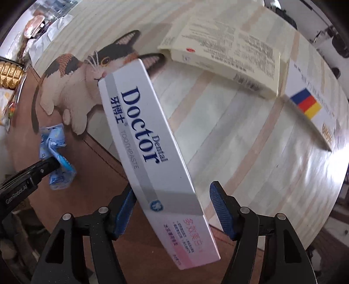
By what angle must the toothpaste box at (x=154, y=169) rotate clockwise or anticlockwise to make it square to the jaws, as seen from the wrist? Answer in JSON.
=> {"turn": "clockwise", "degrees": 22}
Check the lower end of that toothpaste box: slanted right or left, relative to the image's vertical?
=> right
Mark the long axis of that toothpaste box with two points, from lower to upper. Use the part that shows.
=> (x=201, y=269) and (x=118, y=65)
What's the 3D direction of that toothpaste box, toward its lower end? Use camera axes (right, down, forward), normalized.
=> (0.36, 0.93, -0.05)
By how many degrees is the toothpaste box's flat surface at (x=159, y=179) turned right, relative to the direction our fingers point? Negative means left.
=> -3
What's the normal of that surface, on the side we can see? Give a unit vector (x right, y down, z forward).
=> (-0.03, -0.05, -1.00)
